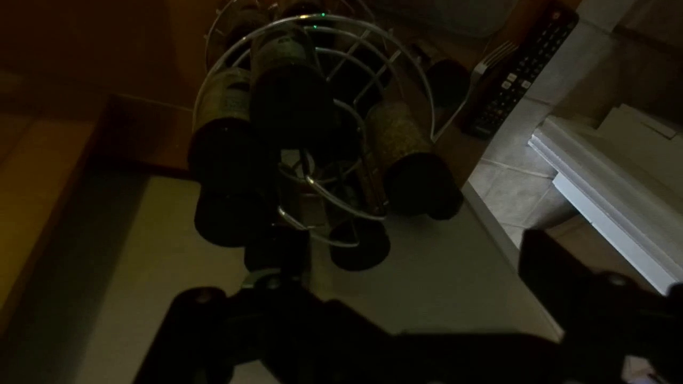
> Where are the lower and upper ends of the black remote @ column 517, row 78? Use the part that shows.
column 472, row 138 and column 569, row 7
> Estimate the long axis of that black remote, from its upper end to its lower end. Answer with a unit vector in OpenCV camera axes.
x=-0.42, y=0.74, z=0.53
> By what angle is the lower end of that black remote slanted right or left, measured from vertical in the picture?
Left by 36 degrees
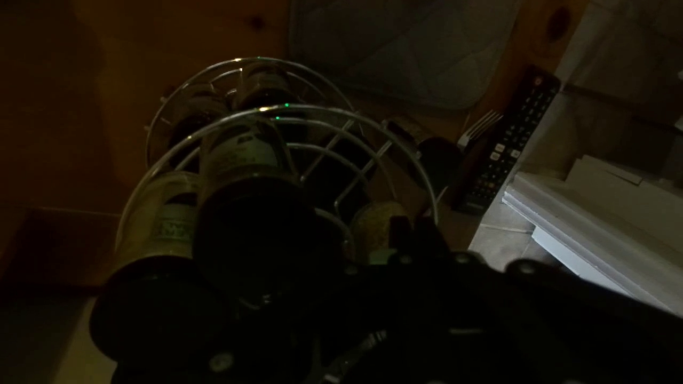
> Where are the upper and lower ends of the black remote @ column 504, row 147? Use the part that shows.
column 547, row 71 and column 465, row 216
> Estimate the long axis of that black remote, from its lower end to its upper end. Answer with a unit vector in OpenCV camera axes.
x=0.35, y=-0.87, z=-0.36
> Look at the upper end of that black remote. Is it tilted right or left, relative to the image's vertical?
Right
